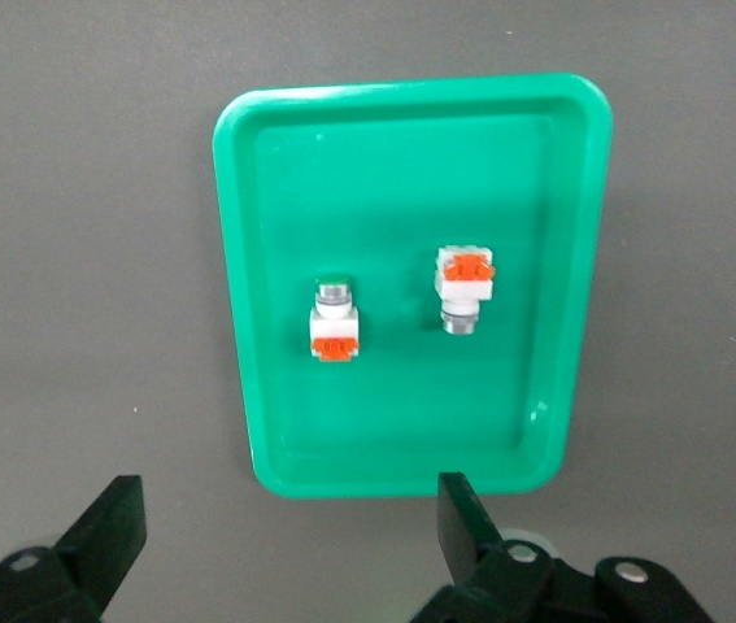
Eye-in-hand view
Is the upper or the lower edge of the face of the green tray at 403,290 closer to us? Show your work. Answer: Normal (right, down, forward): x=0.05, y=0.36, z=-0.93
Result: Upper
